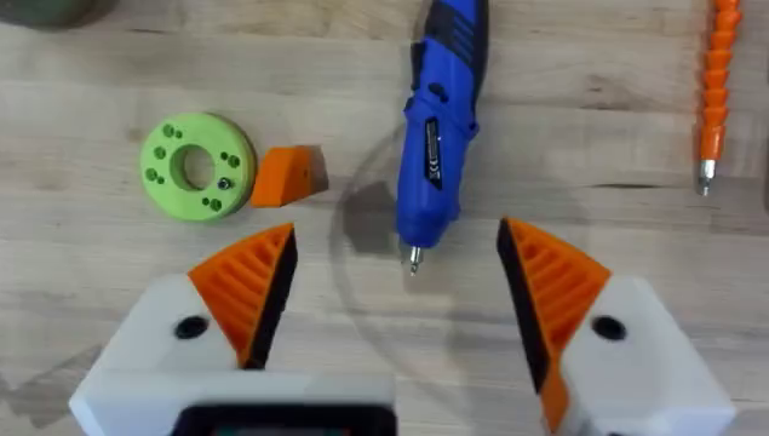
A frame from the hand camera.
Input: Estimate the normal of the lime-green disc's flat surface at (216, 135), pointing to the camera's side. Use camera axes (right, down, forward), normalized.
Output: x=-0.07, y=0.13, z=-0.99
